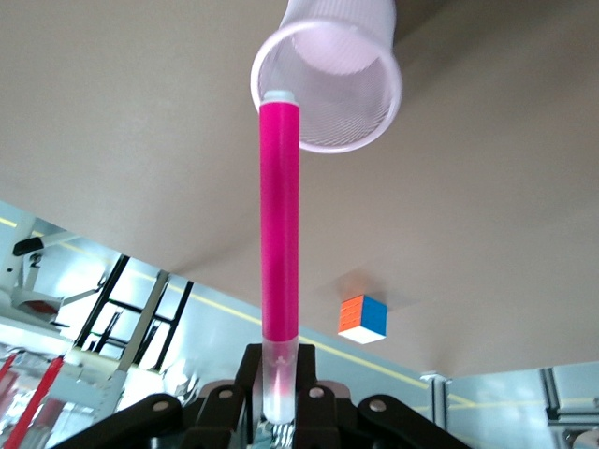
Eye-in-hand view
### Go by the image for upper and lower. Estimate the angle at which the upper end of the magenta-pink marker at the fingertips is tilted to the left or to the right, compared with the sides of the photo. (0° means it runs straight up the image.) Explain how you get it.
Ends: upper [278, 91]; lower [281, 423]
Result: 1° left

